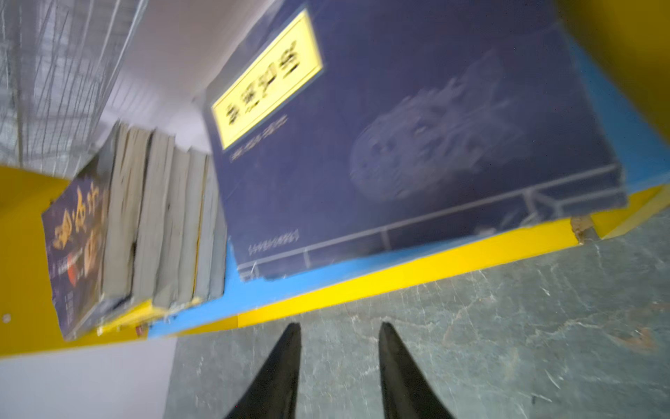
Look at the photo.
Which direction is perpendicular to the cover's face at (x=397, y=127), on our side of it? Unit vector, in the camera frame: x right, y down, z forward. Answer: (-0.59, 0.09, -0.80)
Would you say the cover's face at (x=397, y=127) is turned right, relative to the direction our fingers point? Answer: nope
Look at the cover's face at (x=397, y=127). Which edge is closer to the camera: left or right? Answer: the right edge
